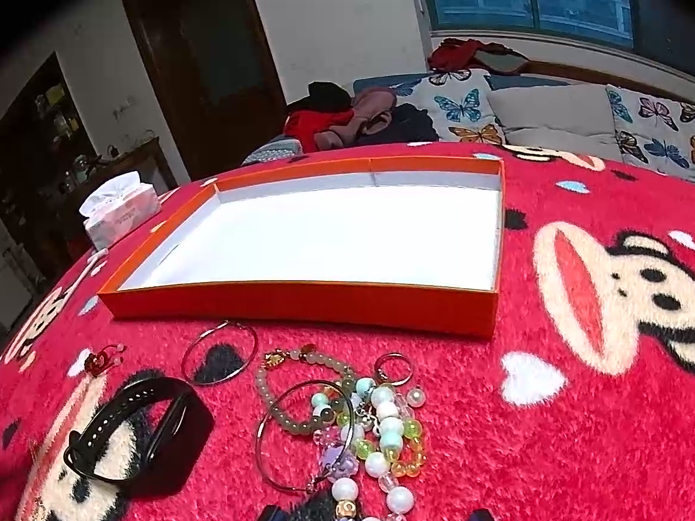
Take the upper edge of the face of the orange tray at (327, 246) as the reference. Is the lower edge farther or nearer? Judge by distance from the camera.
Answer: nearer
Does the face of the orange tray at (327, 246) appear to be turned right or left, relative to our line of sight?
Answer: left
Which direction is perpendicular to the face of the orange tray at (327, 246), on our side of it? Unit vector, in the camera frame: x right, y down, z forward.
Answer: x=-0.21, y=-0.82, z=-0.54
